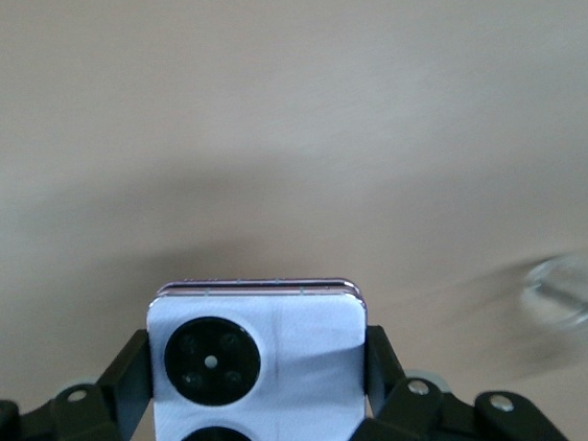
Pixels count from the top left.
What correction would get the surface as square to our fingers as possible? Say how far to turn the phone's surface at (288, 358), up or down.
turn it 1 degree up
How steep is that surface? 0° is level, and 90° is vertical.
3 degrees
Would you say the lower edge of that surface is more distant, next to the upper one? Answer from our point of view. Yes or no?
yes
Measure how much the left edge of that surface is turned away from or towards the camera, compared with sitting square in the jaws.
3 degrees towards the camera
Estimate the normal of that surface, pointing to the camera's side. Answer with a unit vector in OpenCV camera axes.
(0.08, 0.21, -0.98)
